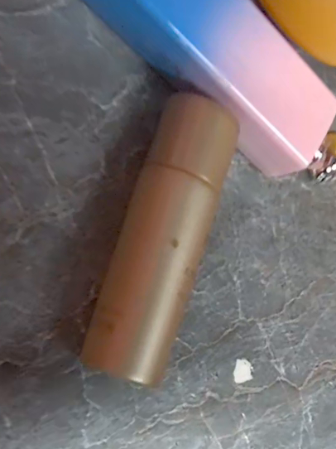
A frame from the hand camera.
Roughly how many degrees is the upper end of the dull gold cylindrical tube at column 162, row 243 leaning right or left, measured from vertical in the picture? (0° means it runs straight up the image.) 18 deg right.
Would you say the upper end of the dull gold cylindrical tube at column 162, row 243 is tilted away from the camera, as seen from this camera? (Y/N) Y
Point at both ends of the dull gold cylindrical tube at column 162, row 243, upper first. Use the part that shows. column 208, row 98 and column 119, row 377
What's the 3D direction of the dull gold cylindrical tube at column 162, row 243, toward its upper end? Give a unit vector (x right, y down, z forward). x=0.33, y=-0.92, z=0.19
